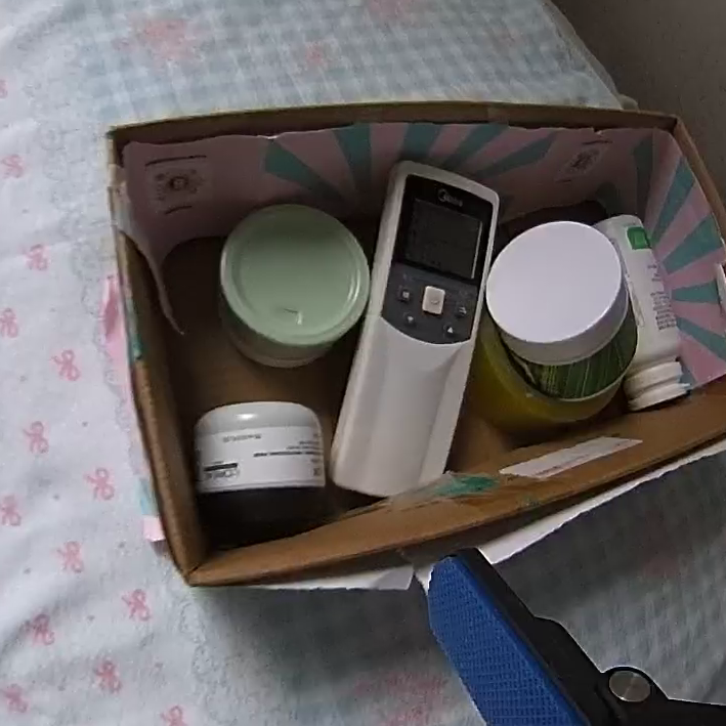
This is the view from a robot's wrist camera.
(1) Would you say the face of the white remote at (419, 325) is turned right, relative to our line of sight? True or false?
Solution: True
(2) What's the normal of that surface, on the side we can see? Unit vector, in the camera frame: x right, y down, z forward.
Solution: x=0.35, y=0.07, z=-0.93
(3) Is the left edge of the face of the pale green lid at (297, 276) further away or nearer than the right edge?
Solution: Nearer
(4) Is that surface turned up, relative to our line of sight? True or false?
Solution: True
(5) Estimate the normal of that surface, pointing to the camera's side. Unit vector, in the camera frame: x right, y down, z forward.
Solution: x=0.30, y=-0.24, z=-0.92
